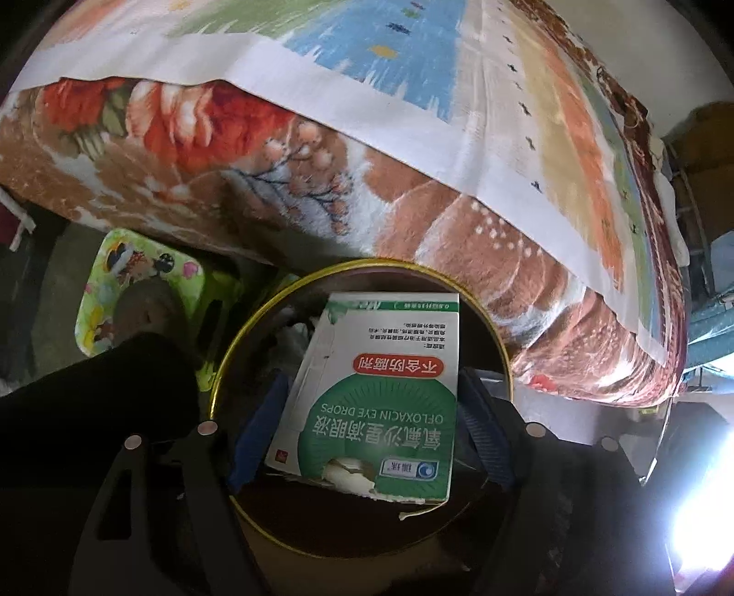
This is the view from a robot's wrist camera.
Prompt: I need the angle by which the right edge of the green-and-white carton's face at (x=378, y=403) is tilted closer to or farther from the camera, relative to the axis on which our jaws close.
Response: Closer by 10°.

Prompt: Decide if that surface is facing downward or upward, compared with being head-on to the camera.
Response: Up.

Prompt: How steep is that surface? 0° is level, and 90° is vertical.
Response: 46°.

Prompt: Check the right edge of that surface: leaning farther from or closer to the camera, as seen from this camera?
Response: Closer.

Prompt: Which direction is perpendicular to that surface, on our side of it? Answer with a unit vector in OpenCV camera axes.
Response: (-0.18, -0.65, -0.74)

